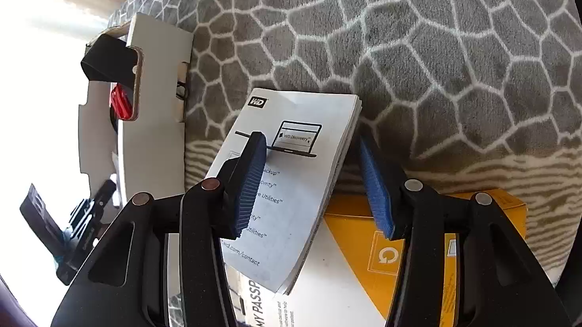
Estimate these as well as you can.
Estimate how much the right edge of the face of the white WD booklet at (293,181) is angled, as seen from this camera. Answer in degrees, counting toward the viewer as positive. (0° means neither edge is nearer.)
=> 28
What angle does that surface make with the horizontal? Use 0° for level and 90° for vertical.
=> 31°
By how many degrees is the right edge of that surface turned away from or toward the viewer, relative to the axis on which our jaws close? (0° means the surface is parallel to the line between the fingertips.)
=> toward the viewer by 24°
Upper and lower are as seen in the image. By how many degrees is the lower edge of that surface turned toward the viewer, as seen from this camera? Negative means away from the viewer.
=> 19
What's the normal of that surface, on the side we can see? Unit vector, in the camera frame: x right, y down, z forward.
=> (-0.46, -0.36, -0.81)
